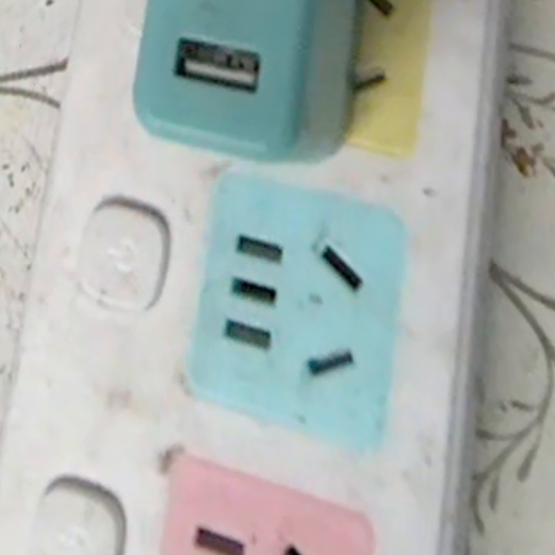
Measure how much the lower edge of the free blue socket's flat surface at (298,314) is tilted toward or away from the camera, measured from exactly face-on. 8° away from the camera
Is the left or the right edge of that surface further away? The left edge
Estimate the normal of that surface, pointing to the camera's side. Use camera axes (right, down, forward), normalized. [-0.21, 0.11, -0.97]
